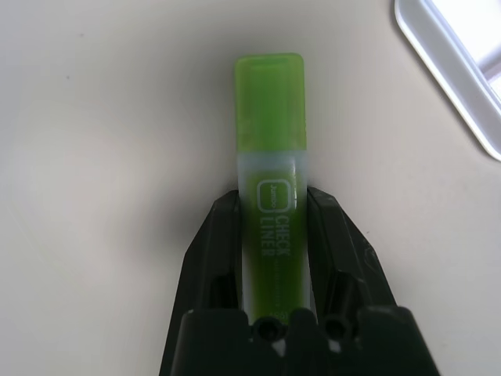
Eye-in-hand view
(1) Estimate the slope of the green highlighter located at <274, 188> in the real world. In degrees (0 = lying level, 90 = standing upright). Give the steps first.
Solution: Ends: upper <270, 54>; lower <278, 323>
Axis, lower to upper (right, down, forward): [-0.03, -1.00, -0.05]
Up: [-0.04, 0.13, -0.99]
Result: 5°.
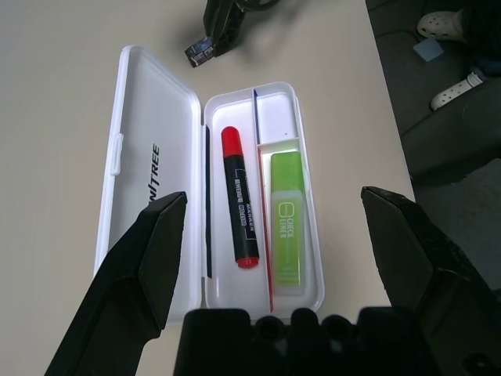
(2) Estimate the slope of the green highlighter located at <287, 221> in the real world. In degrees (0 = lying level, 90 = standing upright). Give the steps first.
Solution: Ends: lower <290, 294>; upper <284, 152>
Axis, upper to lower (right, down, forward): [0.00, 0.93, -0.37]
Up: [-0.21, -0.37, -0.91]
Result: 1°.
